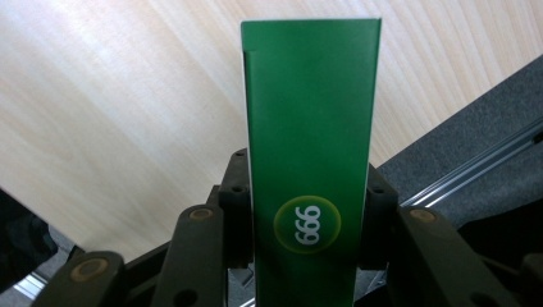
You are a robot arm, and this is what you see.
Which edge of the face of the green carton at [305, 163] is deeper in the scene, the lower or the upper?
Lower
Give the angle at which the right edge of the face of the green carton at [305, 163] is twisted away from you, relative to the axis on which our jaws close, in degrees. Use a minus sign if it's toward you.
-1
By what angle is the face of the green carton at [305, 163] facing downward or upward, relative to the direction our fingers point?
Down by 2 degrees
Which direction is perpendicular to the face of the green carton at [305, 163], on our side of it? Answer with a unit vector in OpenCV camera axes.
x=-0.01, y=0.34, z=-0.94
